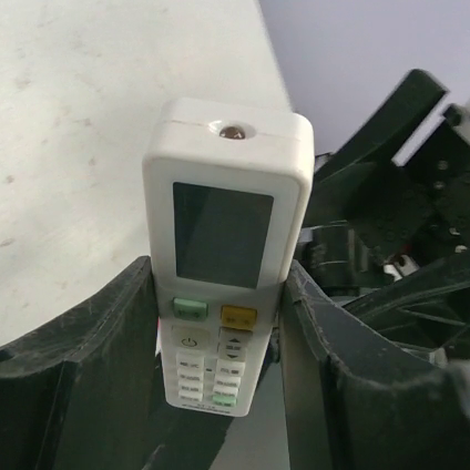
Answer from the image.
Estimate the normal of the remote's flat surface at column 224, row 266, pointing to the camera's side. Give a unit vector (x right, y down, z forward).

[-0.13, 0.75, -0.64]

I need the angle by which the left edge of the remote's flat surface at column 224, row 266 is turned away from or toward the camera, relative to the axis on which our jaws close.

away from the camera by 7°

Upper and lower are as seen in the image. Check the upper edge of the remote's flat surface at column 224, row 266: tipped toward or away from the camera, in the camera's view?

toward the camera

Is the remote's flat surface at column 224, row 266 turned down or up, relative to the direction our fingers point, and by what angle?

up by 4°

